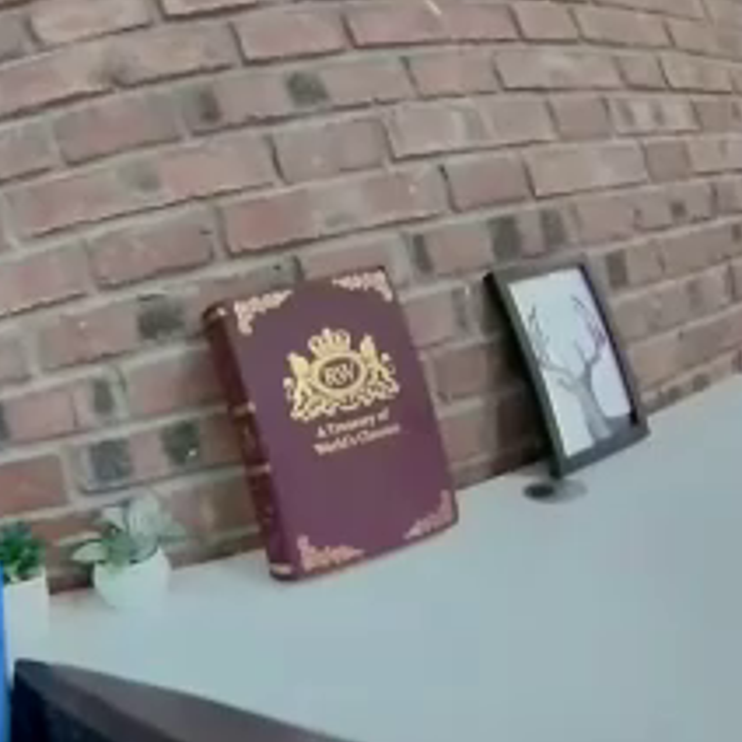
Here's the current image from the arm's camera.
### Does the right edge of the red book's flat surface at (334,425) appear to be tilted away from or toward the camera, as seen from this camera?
away

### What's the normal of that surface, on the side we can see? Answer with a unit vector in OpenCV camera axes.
(0.51, -0.20, -0.84)

